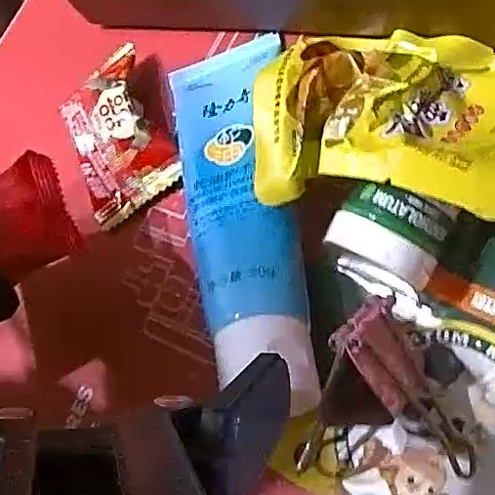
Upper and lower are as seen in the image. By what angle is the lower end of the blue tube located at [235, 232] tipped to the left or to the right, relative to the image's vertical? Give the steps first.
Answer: Ends: lower [281, 417]; upper [198, 45]
Result: Right by 13 deg
